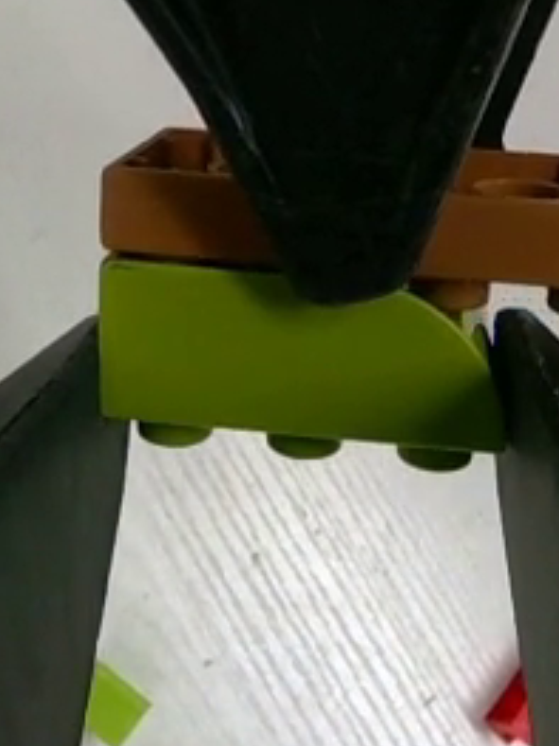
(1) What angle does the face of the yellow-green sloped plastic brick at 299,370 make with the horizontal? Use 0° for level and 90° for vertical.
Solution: 43°
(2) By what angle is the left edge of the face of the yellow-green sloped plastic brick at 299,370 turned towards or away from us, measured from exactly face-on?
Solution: 6° away
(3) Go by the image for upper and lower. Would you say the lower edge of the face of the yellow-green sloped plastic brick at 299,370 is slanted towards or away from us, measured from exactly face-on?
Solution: away
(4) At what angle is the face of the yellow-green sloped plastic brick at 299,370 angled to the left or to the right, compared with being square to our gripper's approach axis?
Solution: 3° left
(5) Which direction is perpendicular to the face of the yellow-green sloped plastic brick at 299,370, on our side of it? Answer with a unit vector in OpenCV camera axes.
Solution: [-0.11, 0.44, -0.89]
